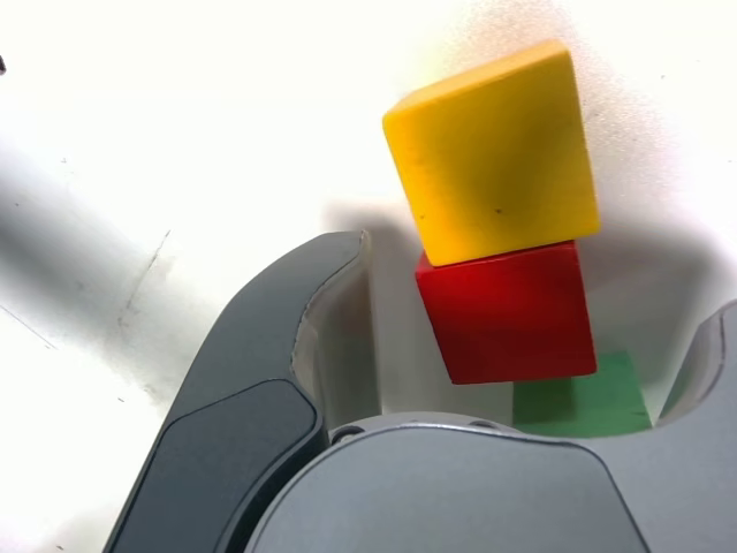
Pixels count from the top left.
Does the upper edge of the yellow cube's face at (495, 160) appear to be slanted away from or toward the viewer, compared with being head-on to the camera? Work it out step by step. Normal (right, down, forward): (-0.29, 0.50, -0.82)
Result: toward
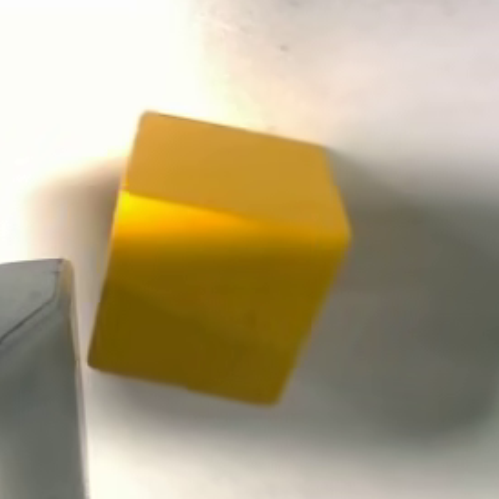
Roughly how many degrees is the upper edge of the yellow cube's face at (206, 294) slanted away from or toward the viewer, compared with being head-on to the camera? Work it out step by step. Normal (right, down, forward): (0.05, 0.50, -0.86)
Result: 33° toward
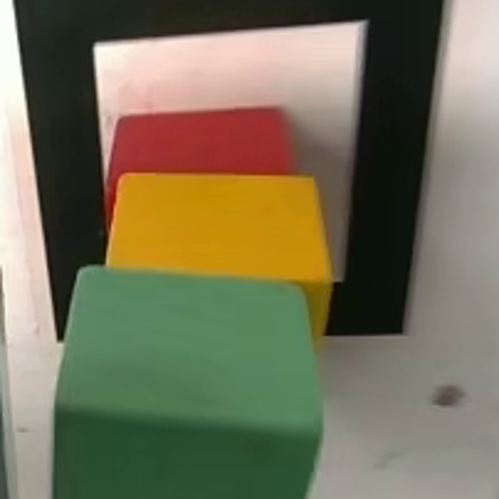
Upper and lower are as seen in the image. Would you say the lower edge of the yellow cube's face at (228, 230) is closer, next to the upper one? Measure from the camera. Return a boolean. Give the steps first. Normal (right, down, forward): (0.03, -0.85, -0.52)
Result: true
